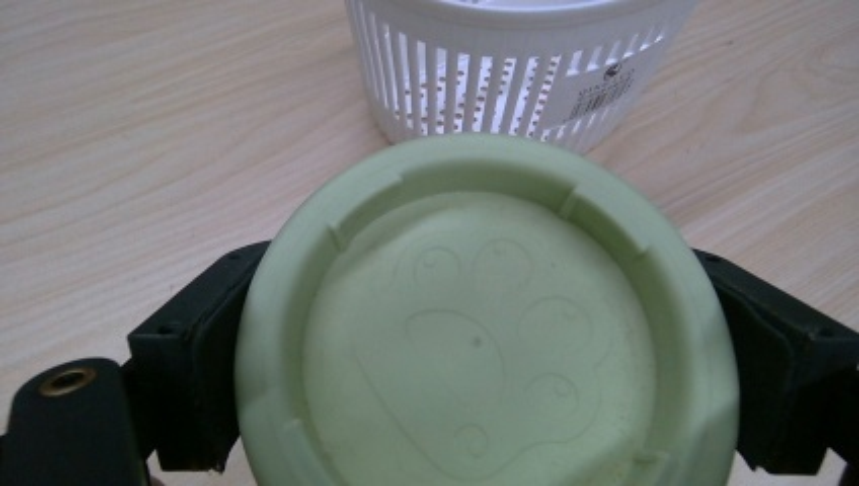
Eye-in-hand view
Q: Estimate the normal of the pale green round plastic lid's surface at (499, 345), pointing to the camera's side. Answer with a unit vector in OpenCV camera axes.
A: [-0.01, -0.31, -0.95]
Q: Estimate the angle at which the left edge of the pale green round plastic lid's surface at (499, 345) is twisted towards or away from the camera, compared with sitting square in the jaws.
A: 0°
